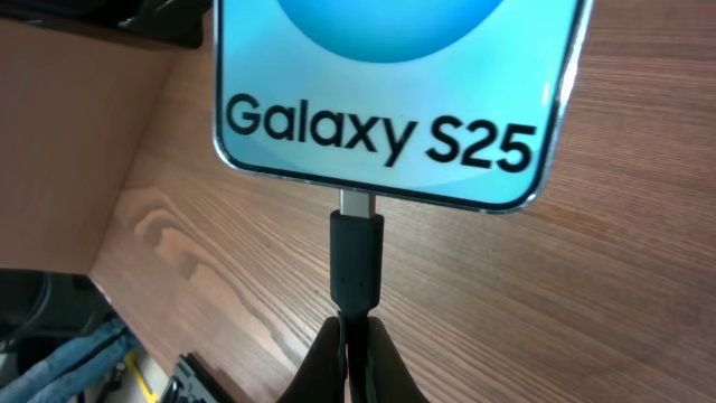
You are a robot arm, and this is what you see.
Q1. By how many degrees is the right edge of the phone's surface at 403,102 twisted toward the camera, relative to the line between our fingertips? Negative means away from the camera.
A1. 15

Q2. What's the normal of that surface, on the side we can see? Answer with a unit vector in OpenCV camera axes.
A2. [-0.25, 0.20, -0.95]

